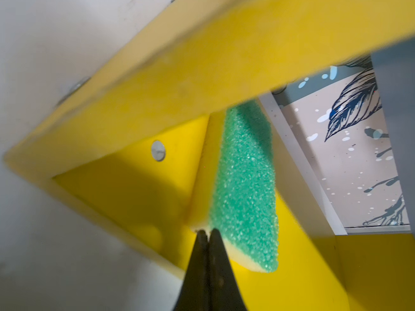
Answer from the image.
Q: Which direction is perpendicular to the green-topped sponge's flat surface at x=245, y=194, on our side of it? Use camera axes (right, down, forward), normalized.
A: x=0.75, y=-0.23, z=-0.62
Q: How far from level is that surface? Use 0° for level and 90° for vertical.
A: 5°
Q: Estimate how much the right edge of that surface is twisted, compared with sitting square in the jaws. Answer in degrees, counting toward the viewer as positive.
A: -48
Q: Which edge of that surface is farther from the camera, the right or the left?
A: right
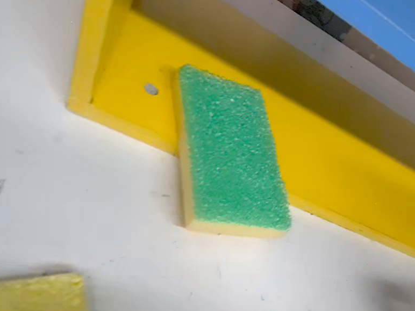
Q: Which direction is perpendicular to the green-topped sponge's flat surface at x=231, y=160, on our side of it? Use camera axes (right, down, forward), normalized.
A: x=0.40, y=-0.60, z=-0.69
